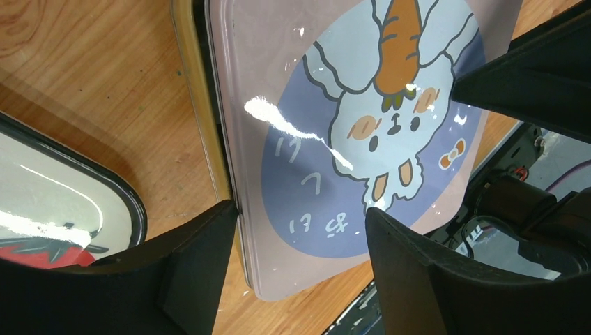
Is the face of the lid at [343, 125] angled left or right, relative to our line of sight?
Right
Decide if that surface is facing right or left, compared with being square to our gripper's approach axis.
Right
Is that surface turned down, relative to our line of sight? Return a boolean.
True
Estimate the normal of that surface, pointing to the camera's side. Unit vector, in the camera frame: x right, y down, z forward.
x=0.45, y=0.45, z=-0.77
